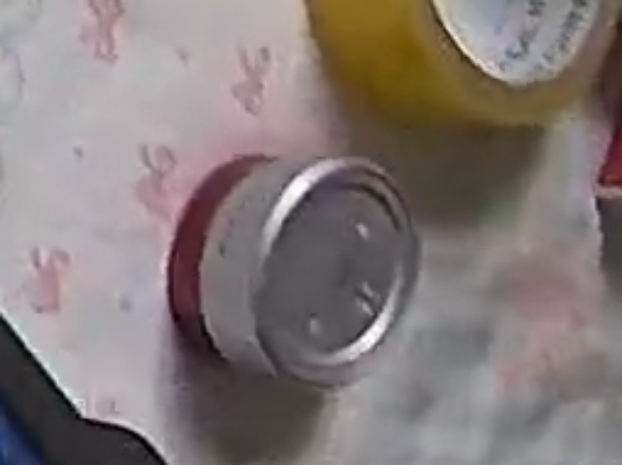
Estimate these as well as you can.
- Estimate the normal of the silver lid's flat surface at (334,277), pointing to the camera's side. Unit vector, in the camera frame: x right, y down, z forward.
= (0.61, 0.12, -0.78)
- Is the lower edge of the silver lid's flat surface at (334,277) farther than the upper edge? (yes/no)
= yes
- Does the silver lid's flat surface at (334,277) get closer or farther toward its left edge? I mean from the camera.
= closer
